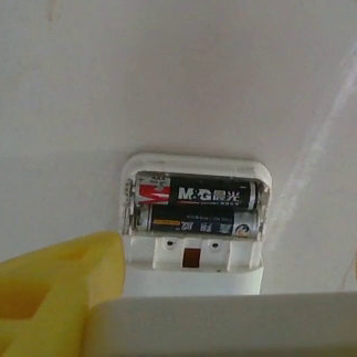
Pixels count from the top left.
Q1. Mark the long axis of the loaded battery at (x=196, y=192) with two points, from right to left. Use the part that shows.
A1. (x=256, y=196) and (x=134, y=187)

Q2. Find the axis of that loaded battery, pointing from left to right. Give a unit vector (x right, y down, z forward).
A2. (0.99, 0.09, 0.05)

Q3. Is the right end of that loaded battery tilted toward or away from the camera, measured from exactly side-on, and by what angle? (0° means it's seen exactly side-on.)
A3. 6° away

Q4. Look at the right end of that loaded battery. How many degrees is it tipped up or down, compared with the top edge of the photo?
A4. 4° down

